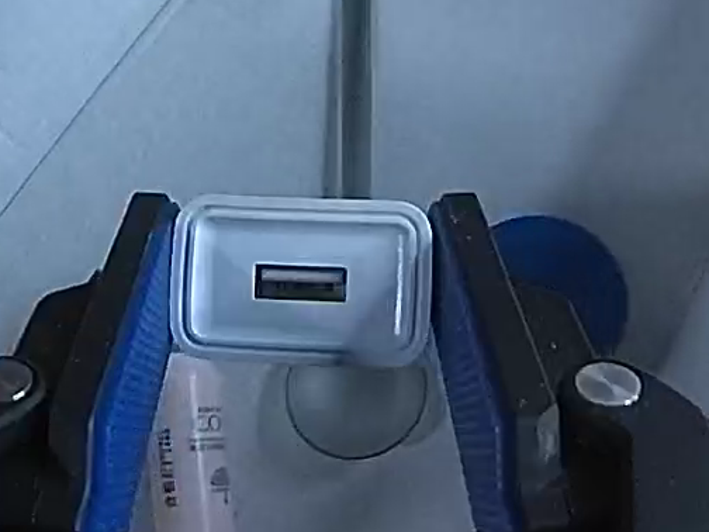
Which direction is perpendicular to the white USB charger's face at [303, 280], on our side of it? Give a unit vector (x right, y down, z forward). [0.04, 0.10, -0.99]
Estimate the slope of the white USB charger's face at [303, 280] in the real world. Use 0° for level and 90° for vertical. 18 degrees
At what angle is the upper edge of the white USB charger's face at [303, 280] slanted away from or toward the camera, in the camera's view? Toward the camera by 7 degrees
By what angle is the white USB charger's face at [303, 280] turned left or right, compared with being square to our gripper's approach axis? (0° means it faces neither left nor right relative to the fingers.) Left by 1 degree
